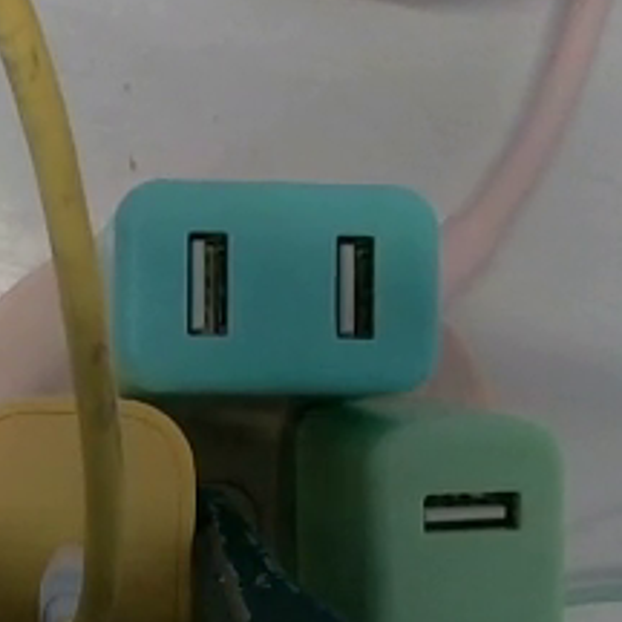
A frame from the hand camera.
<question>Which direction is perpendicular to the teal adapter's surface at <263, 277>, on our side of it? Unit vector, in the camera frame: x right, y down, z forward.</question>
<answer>x=0.26, y=-0.06, z=-0.96</answer>
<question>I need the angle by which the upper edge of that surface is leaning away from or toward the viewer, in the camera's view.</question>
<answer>5 degrees away.</answer>
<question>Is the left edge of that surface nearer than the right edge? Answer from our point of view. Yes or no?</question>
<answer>Yes.</answer>
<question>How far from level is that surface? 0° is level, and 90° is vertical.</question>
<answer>3 degrees.</answer>
